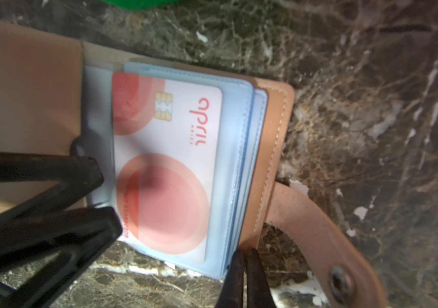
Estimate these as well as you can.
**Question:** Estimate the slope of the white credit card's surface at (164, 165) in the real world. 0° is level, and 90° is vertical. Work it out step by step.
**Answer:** Normal (right, down, forward): [-0.32, 0.20, -0.93]
Up: [-0.34, 0.19, -0.92]
Result: 1°.

